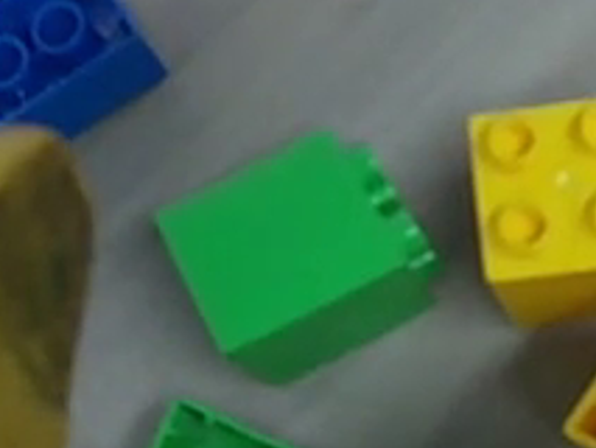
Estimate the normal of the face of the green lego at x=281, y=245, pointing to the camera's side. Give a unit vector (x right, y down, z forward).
x=-0.28, y=-0.30, z=-0.91

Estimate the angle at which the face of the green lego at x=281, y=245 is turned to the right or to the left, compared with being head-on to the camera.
18° left

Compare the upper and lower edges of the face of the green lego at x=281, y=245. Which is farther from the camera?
upper

